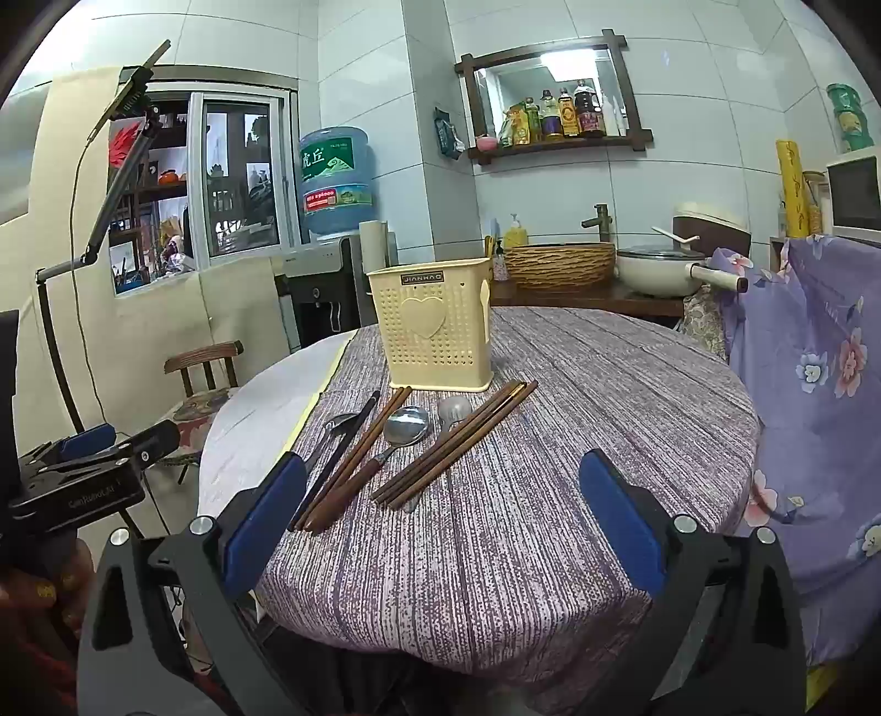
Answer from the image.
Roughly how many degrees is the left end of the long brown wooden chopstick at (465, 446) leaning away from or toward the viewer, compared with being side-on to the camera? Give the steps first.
Ends: left (391, 508); right (536, 380)
Axis, right to left (right, down, forward): x=-0.61, y=0.32, z=-0.72
Result: 45 deg toward the viewer.
